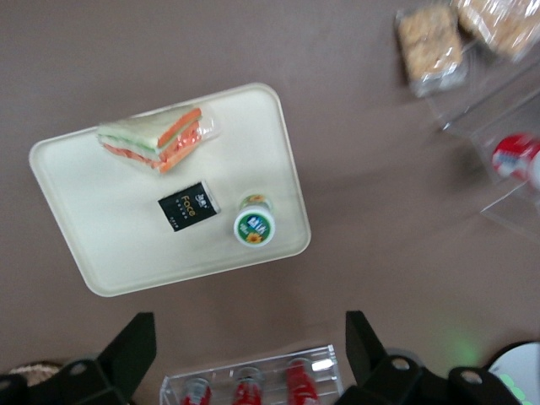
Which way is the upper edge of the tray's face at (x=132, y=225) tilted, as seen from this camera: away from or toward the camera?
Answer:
Toward.
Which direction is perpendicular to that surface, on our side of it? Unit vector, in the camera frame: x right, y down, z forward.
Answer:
x=0.00, y=0.28, z=-0.96
